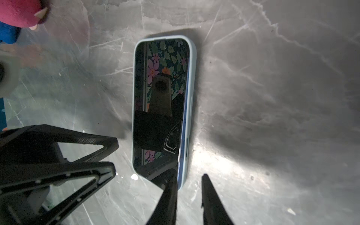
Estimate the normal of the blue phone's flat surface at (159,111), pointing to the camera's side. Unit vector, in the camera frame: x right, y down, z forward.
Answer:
x=-0.43, y=0.15, z=-0.89
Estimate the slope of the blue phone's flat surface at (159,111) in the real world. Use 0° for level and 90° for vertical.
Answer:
1°
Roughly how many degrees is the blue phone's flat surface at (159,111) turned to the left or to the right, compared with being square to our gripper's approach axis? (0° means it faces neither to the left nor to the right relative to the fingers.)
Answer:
left by 24°
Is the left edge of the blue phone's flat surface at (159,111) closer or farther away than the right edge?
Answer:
farther away
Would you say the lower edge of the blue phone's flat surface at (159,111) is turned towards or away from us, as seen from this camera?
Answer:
away
